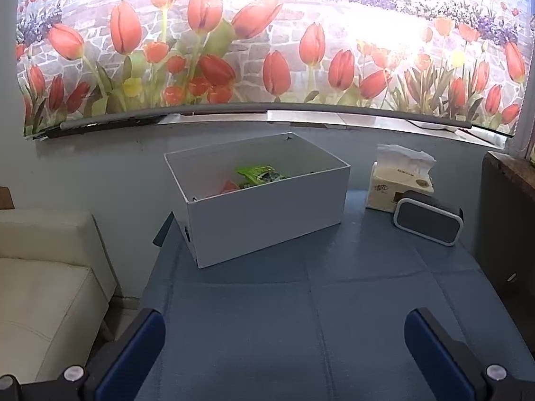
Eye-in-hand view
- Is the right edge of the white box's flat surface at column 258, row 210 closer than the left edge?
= No.
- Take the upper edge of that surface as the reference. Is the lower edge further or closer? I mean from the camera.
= Further.
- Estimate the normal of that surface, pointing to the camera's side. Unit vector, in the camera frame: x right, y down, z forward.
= x=0.47, y=0.46, z=-0.75
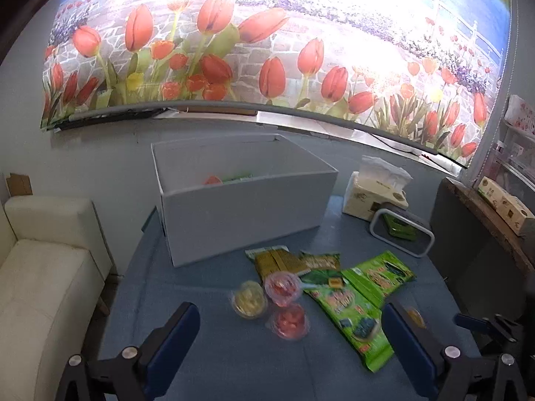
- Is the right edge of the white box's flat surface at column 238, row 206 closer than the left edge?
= No.
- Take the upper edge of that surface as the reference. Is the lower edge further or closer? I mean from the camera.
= Further.
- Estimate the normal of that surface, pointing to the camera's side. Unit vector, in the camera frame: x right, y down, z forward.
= x=0.50, y=0.52, z=-0.70
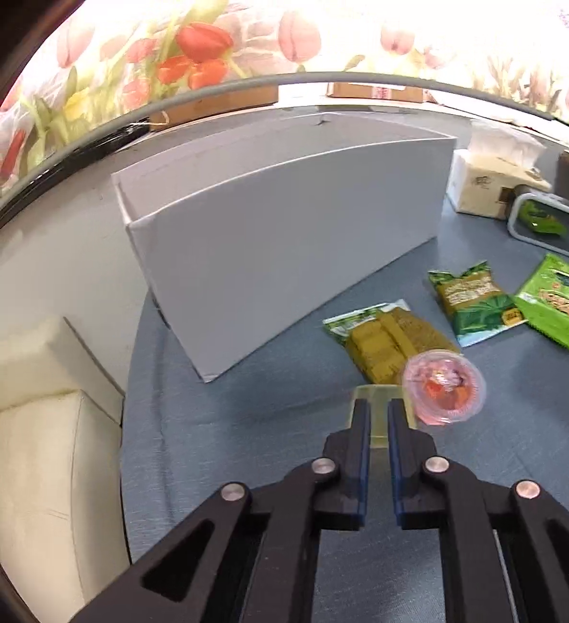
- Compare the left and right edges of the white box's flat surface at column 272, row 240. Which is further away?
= Right.
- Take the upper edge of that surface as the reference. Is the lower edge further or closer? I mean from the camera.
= Further.
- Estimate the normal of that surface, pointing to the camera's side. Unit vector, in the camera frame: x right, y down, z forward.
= x=0.59, y=0.50, z=-0.63
